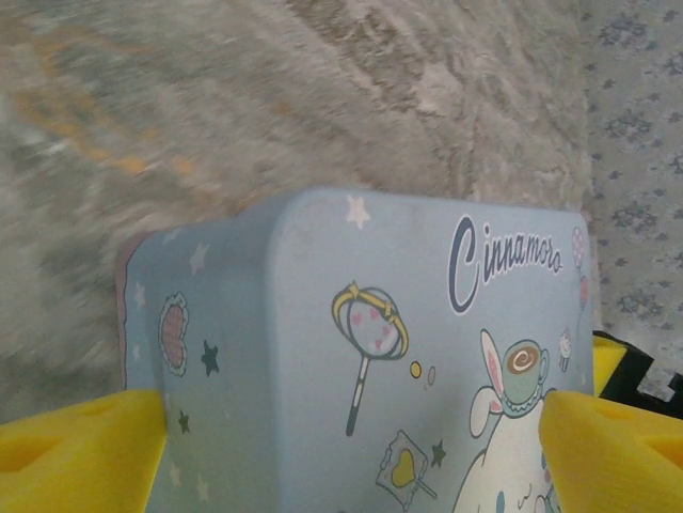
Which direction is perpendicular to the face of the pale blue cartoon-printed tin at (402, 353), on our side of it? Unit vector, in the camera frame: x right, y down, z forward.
(0.67, 0.00, -0.74)
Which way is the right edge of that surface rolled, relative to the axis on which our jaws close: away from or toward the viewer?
Away.
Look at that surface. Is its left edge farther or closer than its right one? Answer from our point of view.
Closer.
